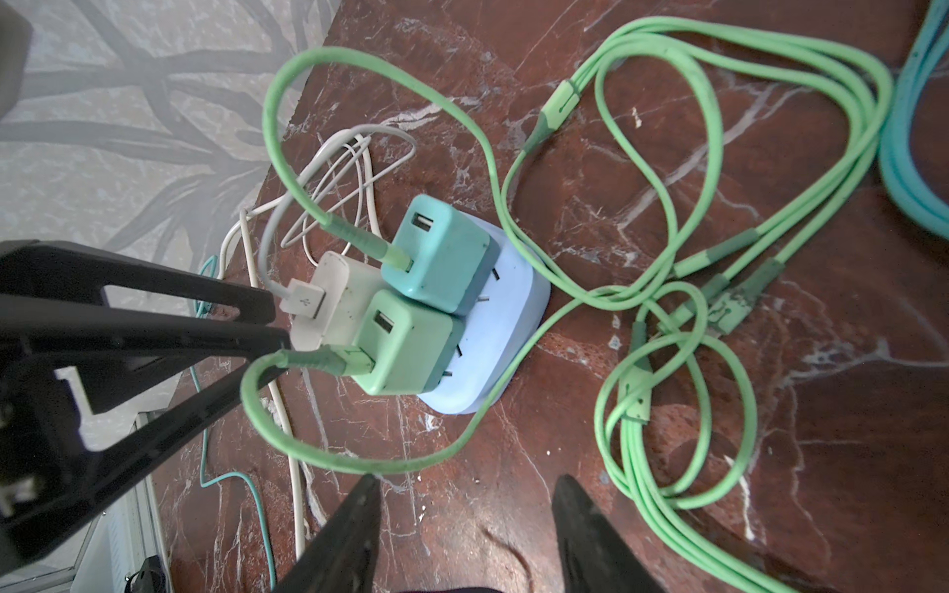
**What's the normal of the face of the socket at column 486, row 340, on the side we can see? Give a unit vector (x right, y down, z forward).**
[-0.32, -0.08, -0.95]

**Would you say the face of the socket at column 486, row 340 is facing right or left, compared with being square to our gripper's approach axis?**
left

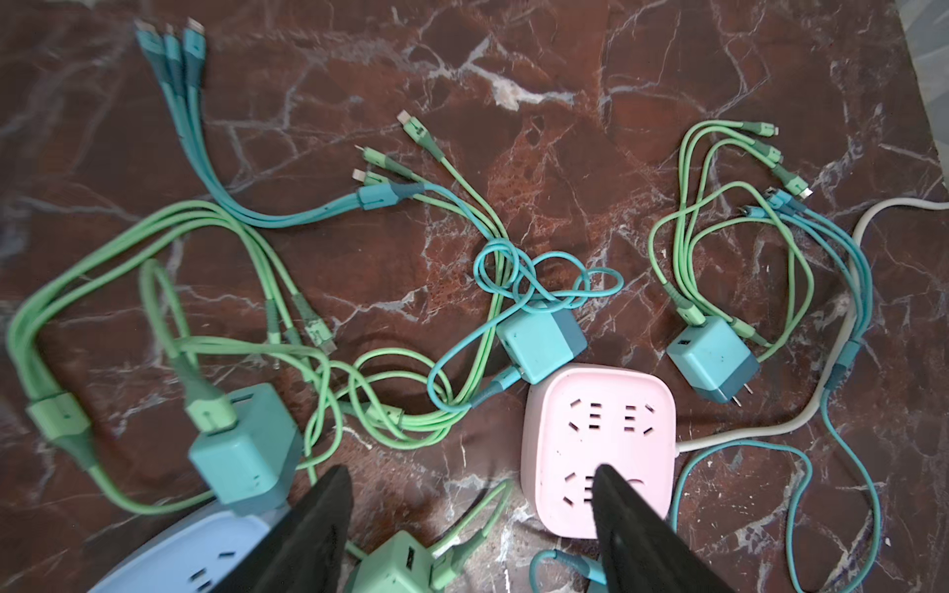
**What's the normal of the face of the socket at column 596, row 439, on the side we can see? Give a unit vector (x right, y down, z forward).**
[0.20, -0.05, -0.98]

